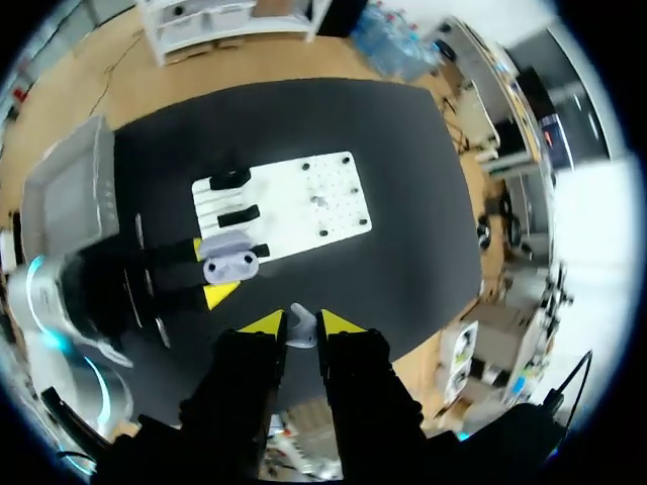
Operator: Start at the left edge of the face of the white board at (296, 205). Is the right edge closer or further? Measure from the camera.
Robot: further
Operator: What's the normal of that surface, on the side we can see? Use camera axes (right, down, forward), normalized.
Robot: x=0.32, y=0.01, z=-0.95
